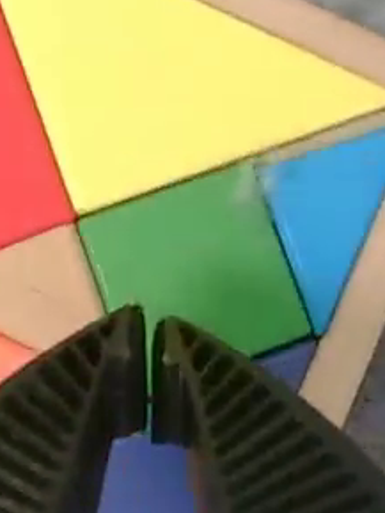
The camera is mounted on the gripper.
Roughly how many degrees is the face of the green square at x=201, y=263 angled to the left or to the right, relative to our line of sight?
4° to the right.
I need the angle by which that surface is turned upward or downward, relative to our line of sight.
4° upward.
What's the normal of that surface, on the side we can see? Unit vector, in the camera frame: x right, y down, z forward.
[0.06, -0.07, -1.00]
